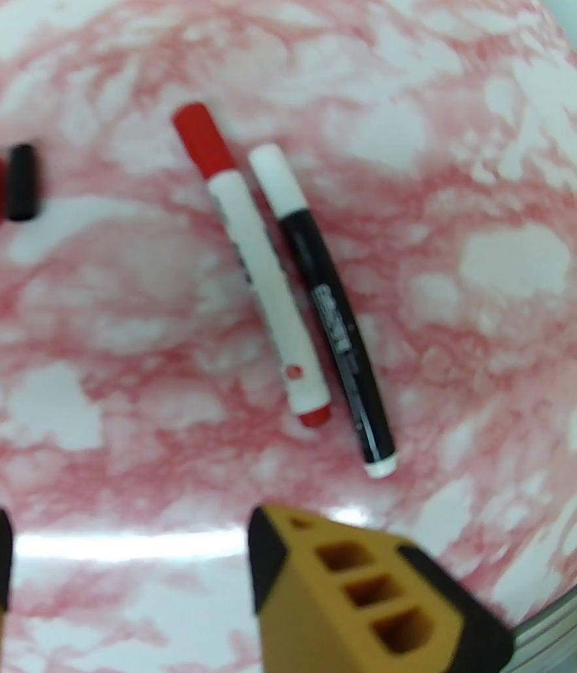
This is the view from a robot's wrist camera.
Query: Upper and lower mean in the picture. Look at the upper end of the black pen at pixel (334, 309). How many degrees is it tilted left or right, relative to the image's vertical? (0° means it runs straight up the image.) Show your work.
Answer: Ends: upper (259, 146); lower (385, 476)
Result: 21° left
